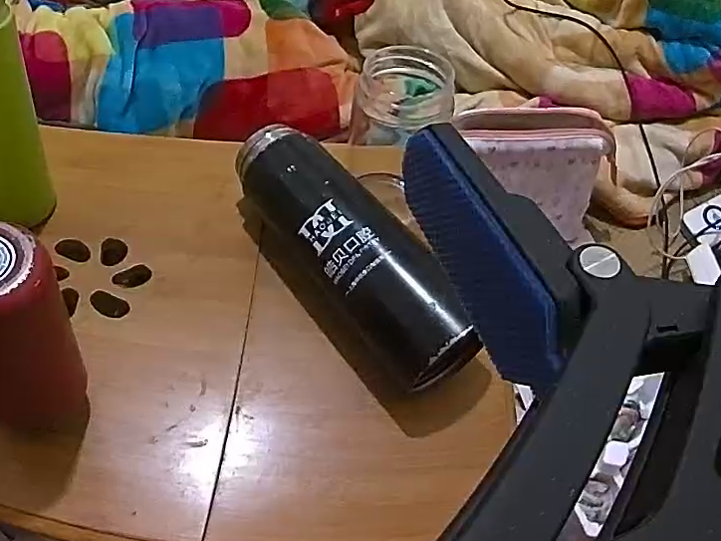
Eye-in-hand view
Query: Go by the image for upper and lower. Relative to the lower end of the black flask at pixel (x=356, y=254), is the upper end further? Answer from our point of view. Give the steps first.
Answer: Ends: upper (x=254, y=134); lower (x=456, y=370)
Axis, lower to upper (right, down, forward): (-0.58, -0.69, 0.43)
Result: Yes.
